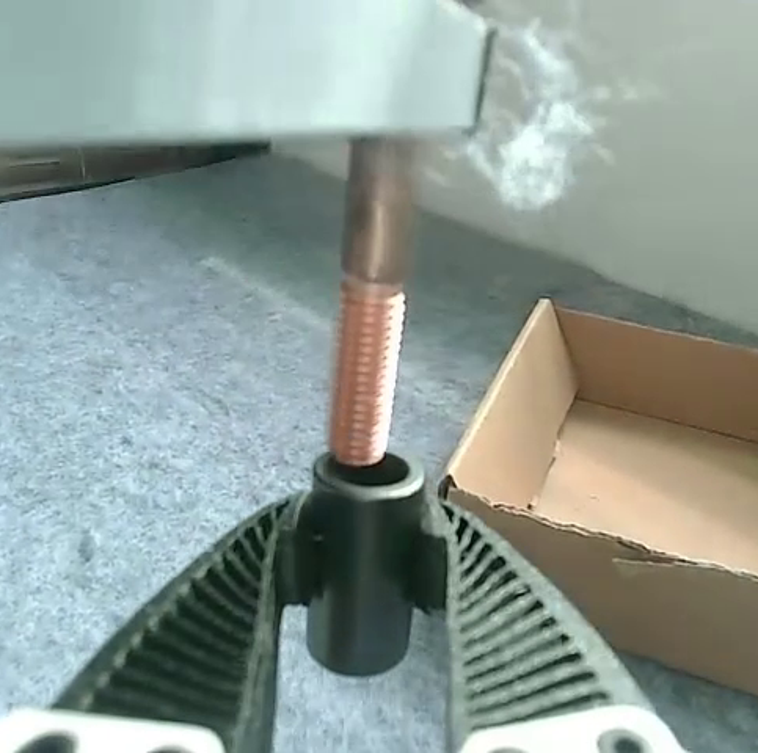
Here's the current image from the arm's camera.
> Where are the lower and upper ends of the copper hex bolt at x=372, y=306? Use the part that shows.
x=358, y=465 and x=387, y=138
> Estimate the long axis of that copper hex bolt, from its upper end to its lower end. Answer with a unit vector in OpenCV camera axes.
[-0.09, 0.91, 0.40]
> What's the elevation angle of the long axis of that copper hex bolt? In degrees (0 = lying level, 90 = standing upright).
81°
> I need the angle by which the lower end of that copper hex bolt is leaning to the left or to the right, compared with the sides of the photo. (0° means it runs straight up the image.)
5° to the left
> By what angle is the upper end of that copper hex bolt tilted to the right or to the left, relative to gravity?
4° to the right
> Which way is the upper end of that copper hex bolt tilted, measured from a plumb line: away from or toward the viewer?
away from the viewer
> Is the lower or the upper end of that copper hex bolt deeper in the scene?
the lower end
